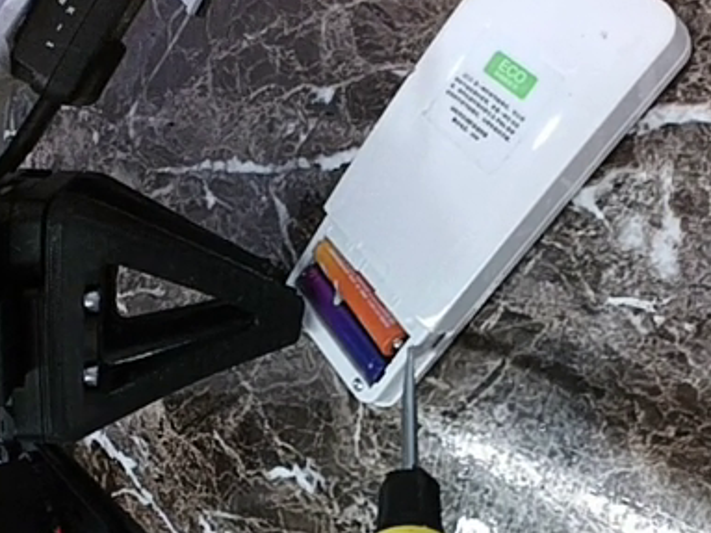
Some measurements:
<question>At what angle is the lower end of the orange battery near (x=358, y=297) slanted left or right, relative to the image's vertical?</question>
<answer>38° right.</answer>
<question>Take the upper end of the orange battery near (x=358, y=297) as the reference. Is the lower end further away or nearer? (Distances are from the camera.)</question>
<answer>Nearer.</answer>
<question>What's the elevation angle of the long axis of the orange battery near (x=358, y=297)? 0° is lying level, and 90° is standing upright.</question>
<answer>2°.</answer>
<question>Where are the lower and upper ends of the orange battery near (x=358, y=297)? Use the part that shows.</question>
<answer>(x=400, y=349) and (x=317, y=244)</answer>
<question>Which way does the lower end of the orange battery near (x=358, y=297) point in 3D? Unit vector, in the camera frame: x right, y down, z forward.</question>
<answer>(0.53, 0.65, -0.54)</answer>
